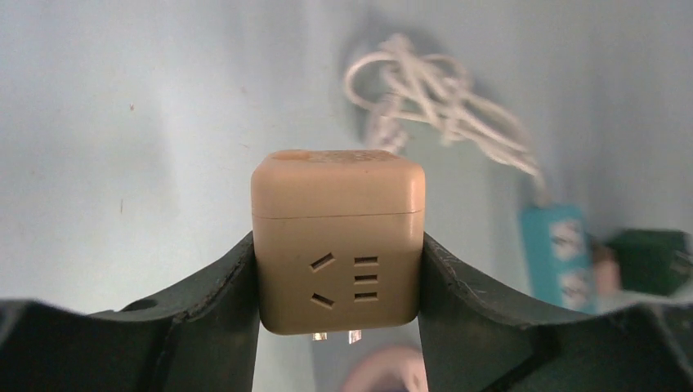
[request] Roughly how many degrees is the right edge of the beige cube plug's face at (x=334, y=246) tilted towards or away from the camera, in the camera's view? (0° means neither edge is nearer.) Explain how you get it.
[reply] Normal (right, down, forward): (0.08, 0.17, -0.98)
Result: Away by 3°.
